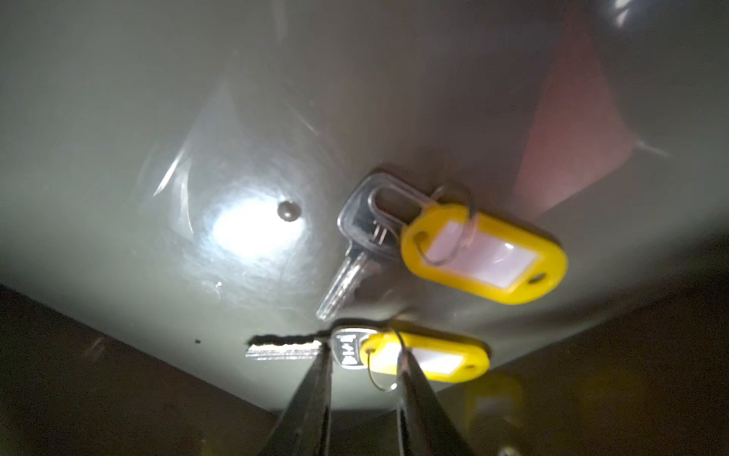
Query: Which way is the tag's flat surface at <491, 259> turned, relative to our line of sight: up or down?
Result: Down
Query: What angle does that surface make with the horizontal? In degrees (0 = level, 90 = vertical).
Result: 3°
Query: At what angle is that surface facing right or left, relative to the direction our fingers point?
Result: 0°
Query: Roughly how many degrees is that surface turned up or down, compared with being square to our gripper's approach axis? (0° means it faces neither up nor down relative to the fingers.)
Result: 4° down
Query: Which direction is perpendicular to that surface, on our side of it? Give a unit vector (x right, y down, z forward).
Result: [0.01, 0.53, -0.85]
